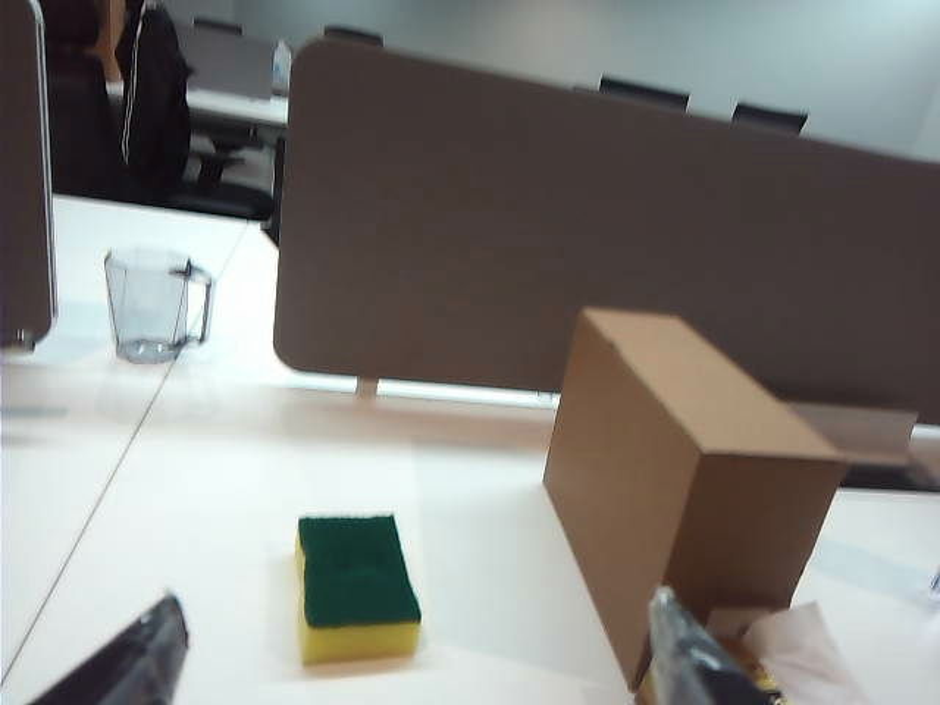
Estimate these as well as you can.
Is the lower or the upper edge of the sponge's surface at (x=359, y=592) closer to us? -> The lower edge
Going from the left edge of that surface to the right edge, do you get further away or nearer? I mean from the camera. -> Further away
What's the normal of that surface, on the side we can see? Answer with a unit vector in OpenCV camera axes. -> x=0.20, y=-0.91, z=-0.37
